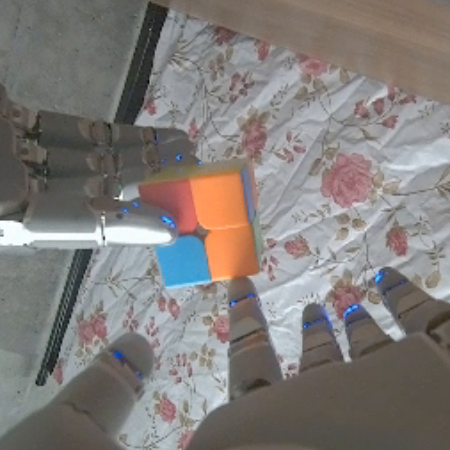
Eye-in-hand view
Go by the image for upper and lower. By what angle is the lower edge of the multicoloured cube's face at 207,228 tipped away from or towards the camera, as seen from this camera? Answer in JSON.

{"direction": "away", "degrees": 19}

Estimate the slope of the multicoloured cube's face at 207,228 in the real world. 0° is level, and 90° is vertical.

78 deg

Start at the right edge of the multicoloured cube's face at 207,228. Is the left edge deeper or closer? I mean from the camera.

deeper

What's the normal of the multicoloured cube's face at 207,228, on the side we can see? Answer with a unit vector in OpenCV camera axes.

x=-0.26, y=0.31, z=-0.92

